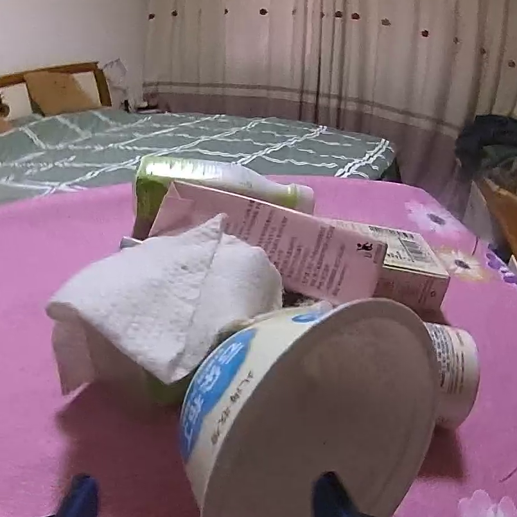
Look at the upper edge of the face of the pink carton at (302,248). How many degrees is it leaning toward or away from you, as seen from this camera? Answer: 19 deg away from me
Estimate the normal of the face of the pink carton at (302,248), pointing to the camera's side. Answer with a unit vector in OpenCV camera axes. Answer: [-0.19, -0.29, -0.94]
